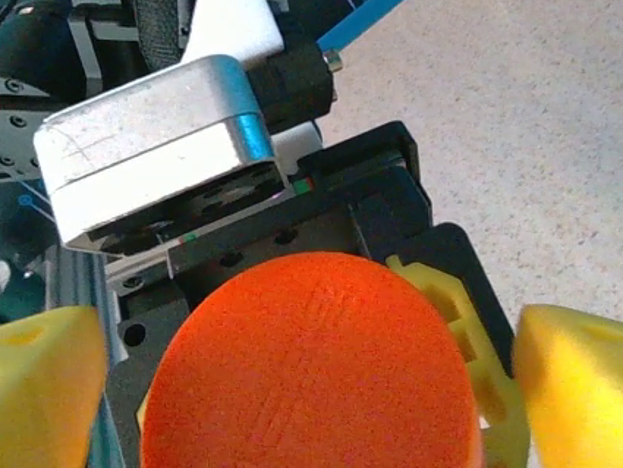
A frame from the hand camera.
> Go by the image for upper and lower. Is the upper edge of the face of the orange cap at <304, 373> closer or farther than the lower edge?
Farther.
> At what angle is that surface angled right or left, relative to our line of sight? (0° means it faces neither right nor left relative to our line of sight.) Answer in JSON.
{"direction": "left", "degrees": 10}
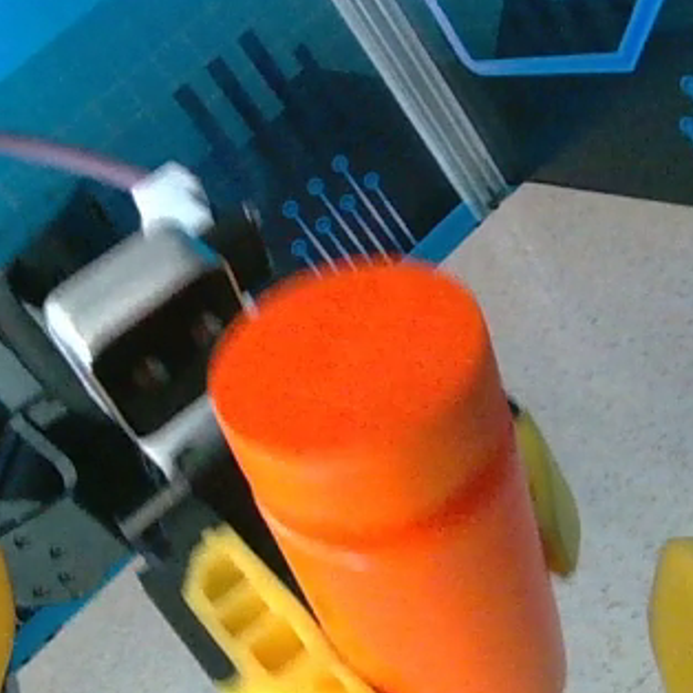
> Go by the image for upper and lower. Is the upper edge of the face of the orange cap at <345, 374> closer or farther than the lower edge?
Farther.
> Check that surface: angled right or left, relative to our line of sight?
Left.
